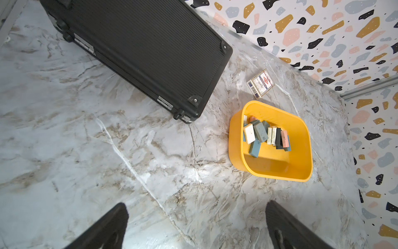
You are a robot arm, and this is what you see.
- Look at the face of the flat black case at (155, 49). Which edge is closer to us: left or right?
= Left.
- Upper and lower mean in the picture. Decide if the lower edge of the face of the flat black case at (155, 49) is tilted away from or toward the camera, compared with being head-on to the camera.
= Toward.
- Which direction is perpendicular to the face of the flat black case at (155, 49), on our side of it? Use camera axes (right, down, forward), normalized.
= (0.39, -0.22, -0.89)
